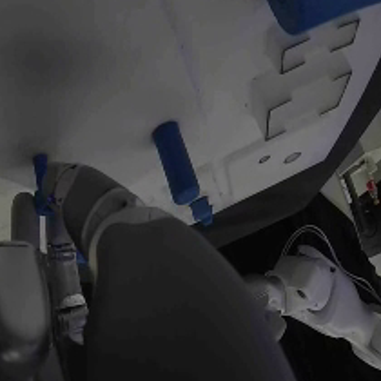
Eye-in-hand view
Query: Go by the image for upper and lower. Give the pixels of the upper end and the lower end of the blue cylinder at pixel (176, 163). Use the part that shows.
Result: (163, 124) and (189, 203)
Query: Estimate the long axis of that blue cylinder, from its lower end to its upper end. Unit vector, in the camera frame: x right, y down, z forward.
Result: (-0.35, -0.89, 0.28)
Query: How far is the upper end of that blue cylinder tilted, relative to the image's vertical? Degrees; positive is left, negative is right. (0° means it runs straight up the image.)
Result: 19
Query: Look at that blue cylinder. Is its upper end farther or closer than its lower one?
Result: farther
